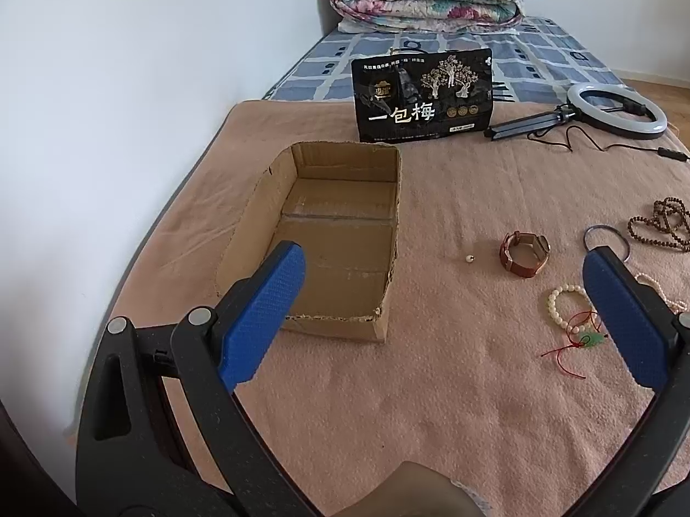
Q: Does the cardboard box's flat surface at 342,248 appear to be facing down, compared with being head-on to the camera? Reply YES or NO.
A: NO
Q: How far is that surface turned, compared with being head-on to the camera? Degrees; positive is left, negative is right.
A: 12
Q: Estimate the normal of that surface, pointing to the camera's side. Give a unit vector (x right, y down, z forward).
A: (-0.16, -0.59, -0.79)
